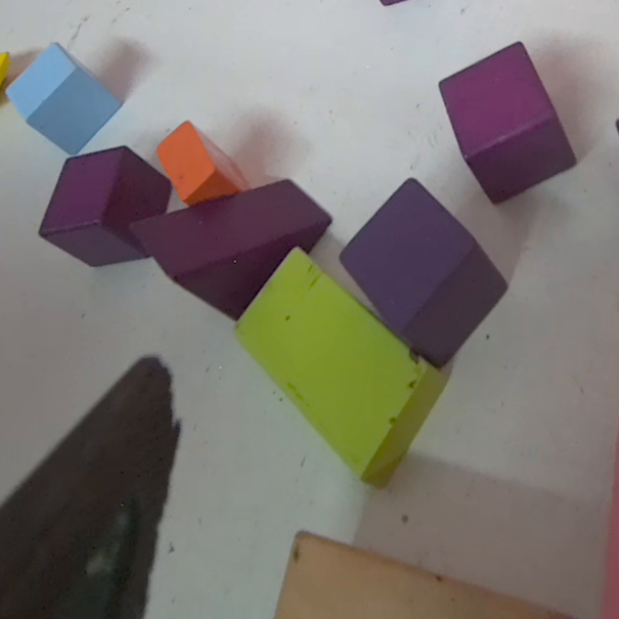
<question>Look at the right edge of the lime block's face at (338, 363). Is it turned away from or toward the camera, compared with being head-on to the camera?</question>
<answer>toward the camera</answer>
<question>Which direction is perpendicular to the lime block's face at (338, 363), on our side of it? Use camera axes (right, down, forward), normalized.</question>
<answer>(-0.49, -0.31, -0.81)</answer>
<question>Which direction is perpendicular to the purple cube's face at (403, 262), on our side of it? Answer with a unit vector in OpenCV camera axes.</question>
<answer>(-0.50, -0.28, -0.82)</answer>
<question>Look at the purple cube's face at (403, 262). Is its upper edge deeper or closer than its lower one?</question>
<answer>deeper</answer>
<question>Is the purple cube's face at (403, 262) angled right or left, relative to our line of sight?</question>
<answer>left</answer>
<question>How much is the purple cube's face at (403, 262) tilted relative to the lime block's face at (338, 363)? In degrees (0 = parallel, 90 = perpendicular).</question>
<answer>2 deg</answer>
